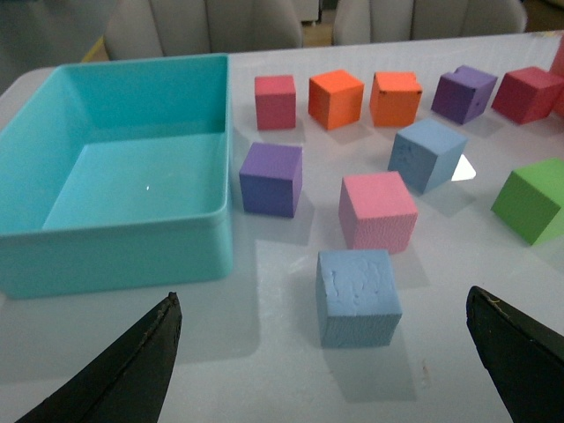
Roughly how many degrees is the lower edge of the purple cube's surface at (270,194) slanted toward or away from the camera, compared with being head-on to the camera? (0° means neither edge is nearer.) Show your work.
Normal (right, down, forward): [-0.19, 0.73, -0.66]
Result: 46° away from the camera
